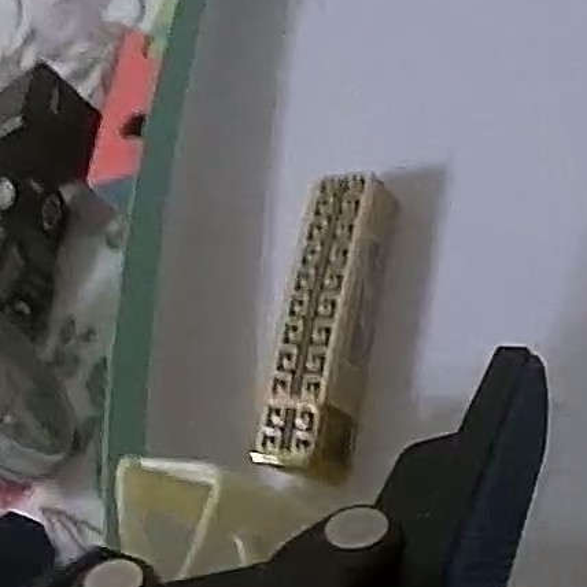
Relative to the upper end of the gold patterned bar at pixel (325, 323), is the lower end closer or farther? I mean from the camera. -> Closer
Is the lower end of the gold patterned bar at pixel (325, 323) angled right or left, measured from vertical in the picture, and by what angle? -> 11° left
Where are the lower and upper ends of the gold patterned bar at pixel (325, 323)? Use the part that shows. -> (299, 475) and (359, 172)
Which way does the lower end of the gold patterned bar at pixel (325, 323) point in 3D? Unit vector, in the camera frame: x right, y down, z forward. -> (-0.23, 0.92, -0.31)
